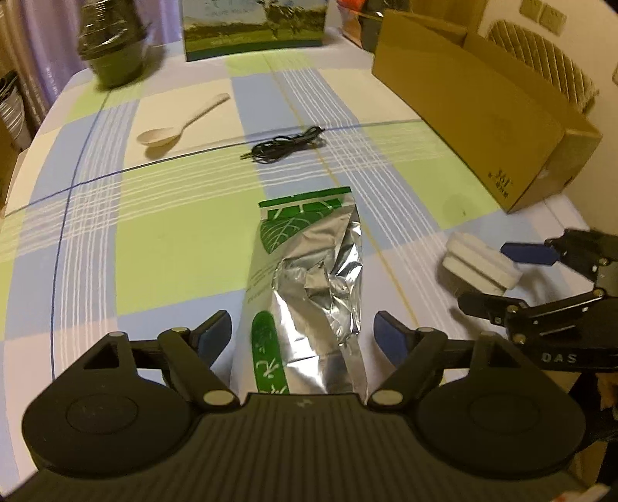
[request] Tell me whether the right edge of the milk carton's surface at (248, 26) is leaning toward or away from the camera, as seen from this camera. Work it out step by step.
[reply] Normal (right, down, forward): [0.36, 0.82, -0.45]
Result: Away from the camera
